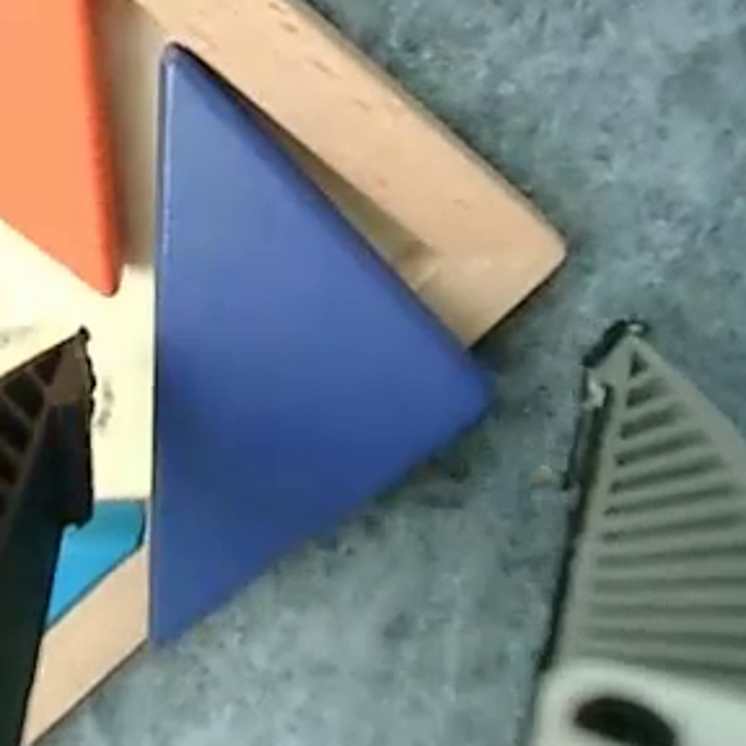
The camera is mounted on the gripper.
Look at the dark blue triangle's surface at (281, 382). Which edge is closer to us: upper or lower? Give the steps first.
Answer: Normal (right, down, forward): (0.04, 0.48, -0.88)
Result: Upper
